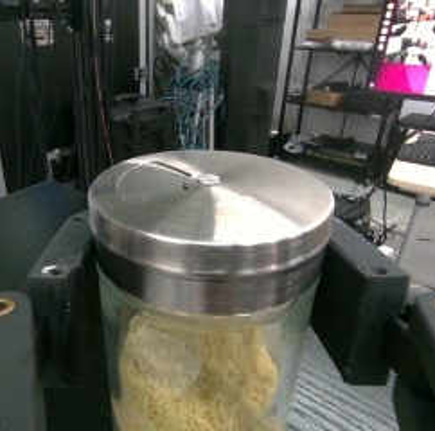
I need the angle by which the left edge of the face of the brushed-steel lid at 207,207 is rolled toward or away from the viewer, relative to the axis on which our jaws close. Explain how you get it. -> Normal (right, down, forward): x=0.08, y=-0.87, z=-0.50
Line between the fingertips: x=0.99, y=0.01, z=0.14
Result: 0 degrees
